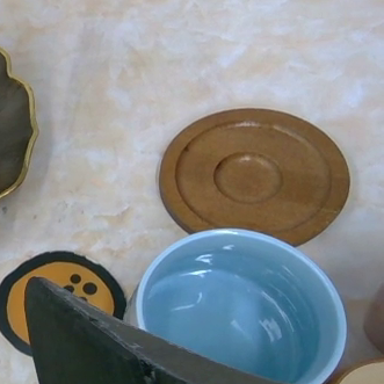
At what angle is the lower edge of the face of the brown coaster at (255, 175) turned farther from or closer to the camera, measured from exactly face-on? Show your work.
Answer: Normal (right, down, forward): [0.09, -0.42, -0.90]
Result: Closer to the camera by 27 degrees
